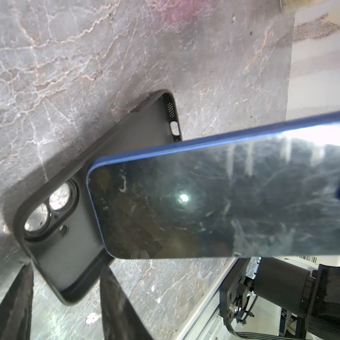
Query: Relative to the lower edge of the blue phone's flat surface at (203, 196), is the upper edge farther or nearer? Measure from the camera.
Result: nearer
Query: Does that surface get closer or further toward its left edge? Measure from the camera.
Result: closer
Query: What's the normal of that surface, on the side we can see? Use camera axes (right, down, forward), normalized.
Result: (0.21, 0.43, -0.88)
